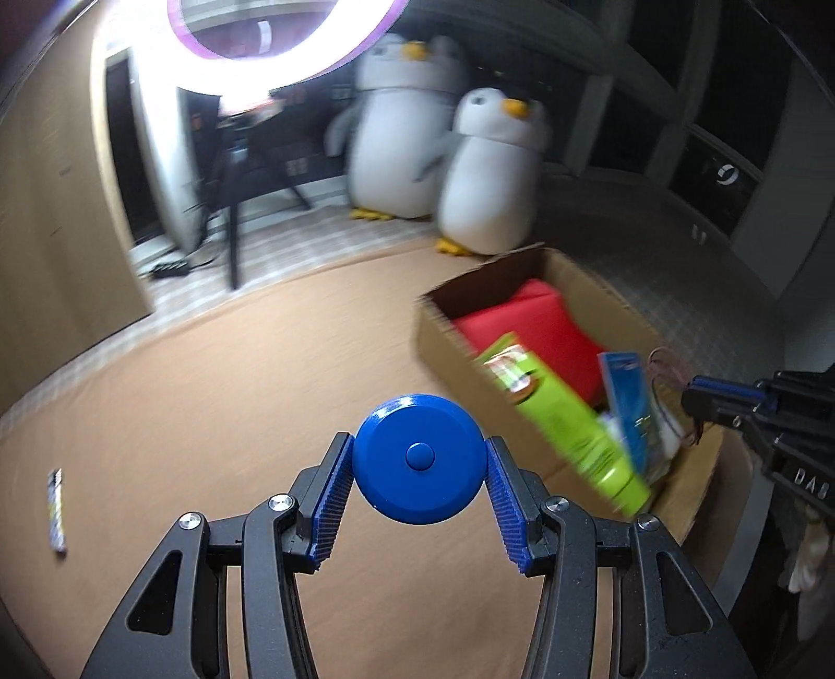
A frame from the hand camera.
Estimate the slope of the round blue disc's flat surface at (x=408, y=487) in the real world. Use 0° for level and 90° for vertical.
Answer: 13°
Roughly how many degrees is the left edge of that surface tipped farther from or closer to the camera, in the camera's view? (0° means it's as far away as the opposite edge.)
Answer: closer by 3°
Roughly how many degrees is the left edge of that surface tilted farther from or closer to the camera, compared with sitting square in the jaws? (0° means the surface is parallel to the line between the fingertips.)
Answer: closer by 4°
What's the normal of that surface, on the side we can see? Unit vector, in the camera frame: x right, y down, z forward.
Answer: (0.08, -0.45, -0.89)
